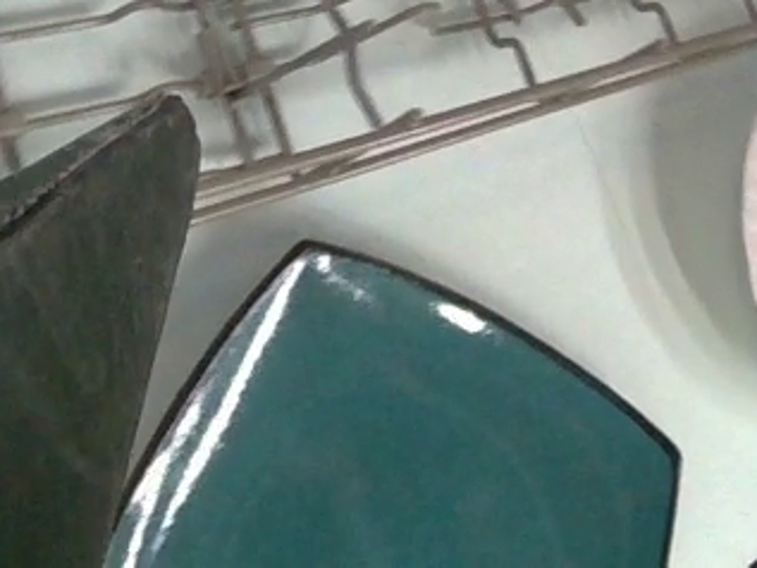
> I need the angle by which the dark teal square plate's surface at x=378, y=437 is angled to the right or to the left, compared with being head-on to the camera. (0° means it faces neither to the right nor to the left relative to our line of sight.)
25° right.
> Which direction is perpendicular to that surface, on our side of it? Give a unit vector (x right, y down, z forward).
(0.43, -0.08, -0.90)
